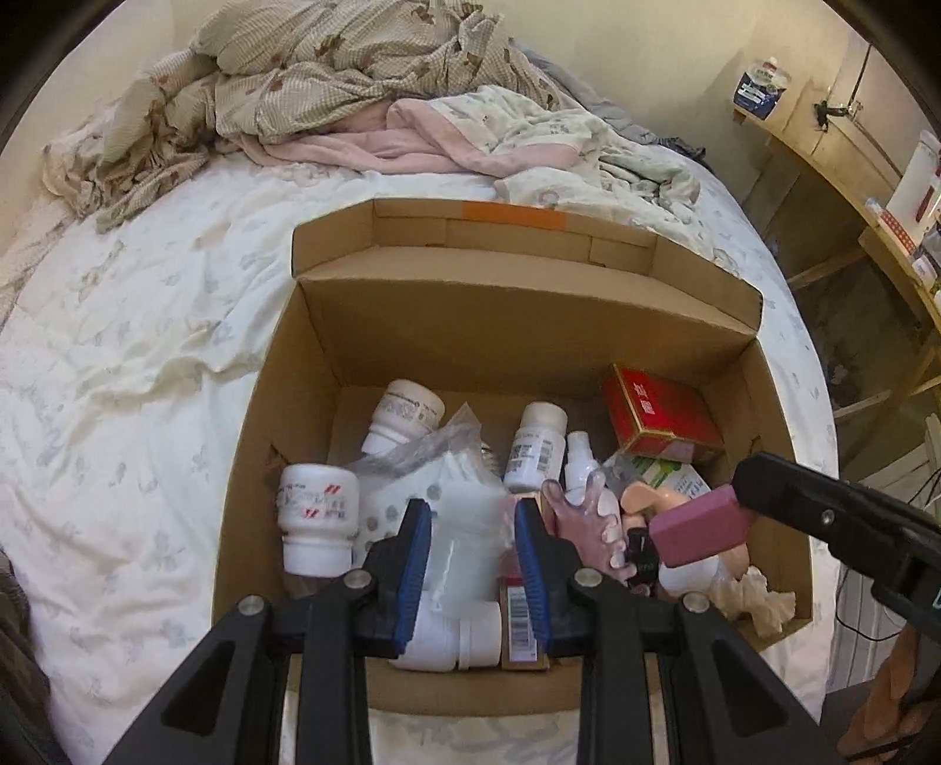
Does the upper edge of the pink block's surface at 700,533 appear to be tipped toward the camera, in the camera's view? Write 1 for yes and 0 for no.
1

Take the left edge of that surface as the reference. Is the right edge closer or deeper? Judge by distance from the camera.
closer

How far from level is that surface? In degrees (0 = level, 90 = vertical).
64°

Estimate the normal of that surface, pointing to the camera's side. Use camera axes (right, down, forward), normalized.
x=-0.73, y=0.17, z=-0.66

